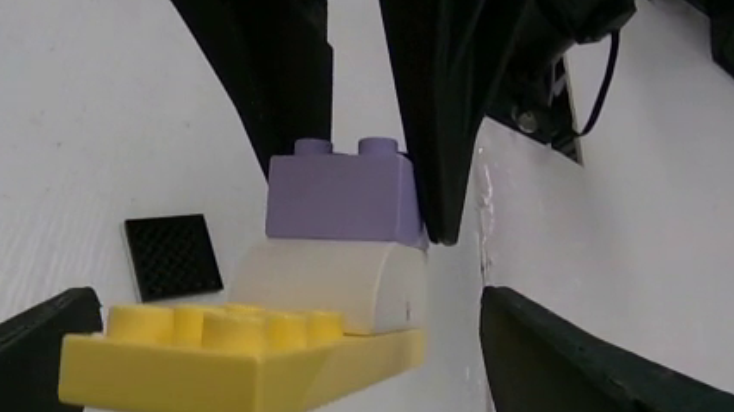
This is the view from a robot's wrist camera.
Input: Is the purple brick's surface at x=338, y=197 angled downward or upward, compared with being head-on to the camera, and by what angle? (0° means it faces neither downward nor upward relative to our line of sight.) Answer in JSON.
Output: {"direction": "up", "degrees": 12}
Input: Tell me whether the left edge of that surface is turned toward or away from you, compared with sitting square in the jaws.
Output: away
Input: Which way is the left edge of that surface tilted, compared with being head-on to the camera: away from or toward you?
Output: away
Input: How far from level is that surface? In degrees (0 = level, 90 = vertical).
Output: 55 degrees
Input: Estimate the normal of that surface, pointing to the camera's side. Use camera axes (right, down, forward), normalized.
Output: [-0.30, -0.18, -0.94]
